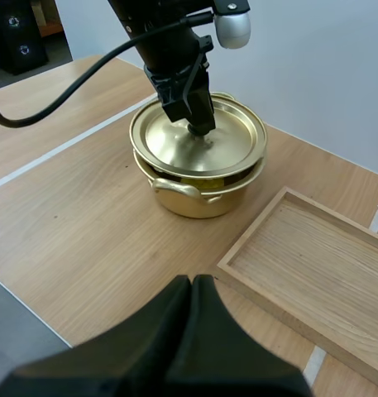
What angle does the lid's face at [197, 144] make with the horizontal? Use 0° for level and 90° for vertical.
6 deg.

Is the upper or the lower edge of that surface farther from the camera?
Upper.

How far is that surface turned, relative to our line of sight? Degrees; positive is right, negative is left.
7

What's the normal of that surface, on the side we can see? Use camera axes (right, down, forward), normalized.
x=0.06, y=-0.63, z=-0.78

